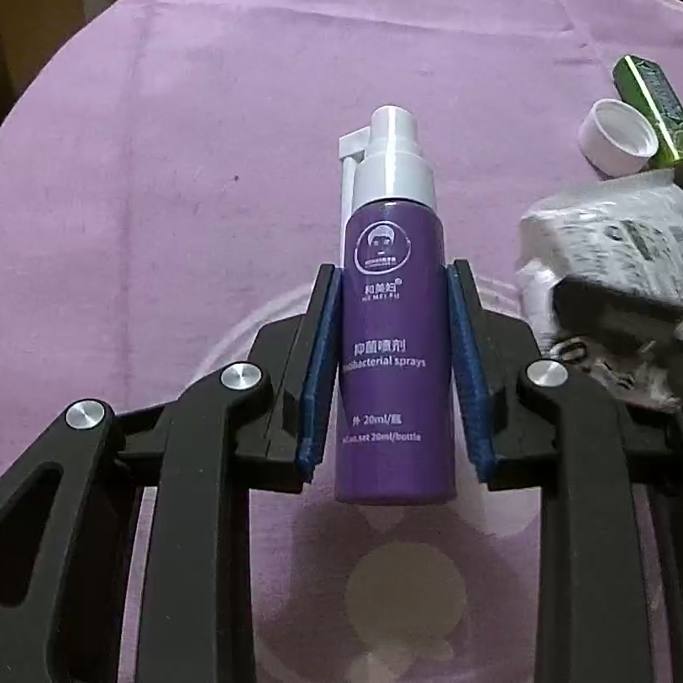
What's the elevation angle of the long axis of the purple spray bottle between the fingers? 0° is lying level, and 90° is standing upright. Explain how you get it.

Ends: lower [398, 505]; upper [392, 104]
Axis, upper to lower (right, down, forward): (-0.03, 0.95, -0.32)
Up: (0.16, -0.36, -0.92)
Result: 3 deg

